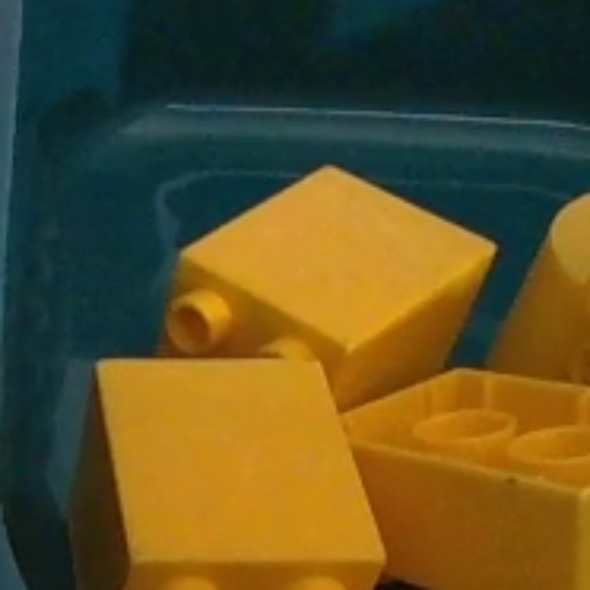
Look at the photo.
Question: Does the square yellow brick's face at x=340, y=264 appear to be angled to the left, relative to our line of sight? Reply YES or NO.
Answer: NO

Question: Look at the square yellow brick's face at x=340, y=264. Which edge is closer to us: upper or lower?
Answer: the lower edge

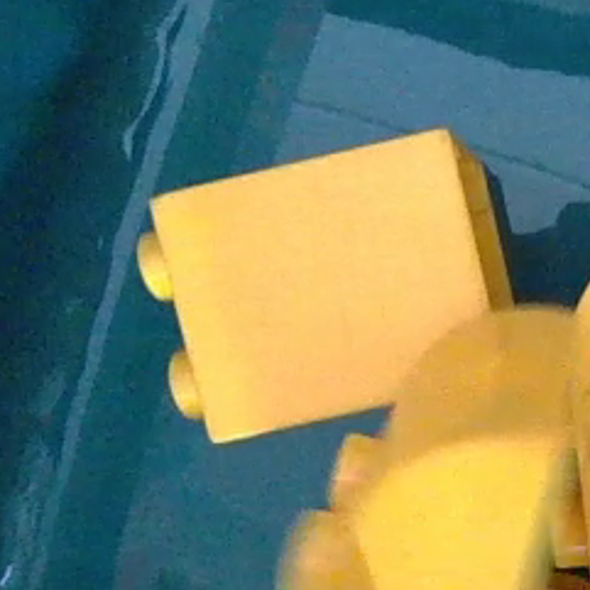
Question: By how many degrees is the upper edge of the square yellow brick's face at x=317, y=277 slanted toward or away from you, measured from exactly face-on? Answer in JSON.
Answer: {"direction": "away", "degrees": 2}

